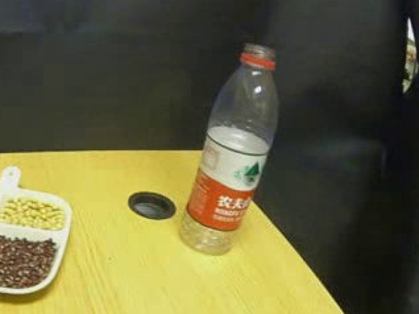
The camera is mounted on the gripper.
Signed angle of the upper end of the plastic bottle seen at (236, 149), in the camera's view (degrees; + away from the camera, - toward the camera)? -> -10
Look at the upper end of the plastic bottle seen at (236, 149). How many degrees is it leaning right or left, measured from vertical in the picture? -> 15° right
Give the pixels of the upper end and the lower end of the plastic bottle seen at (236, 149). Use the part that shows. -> (258, 44) and (201, 252)
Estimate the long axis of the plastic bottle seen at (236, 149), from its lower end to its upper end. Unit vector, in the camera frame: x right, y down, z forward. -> [0.26, -0.95, -0.19]
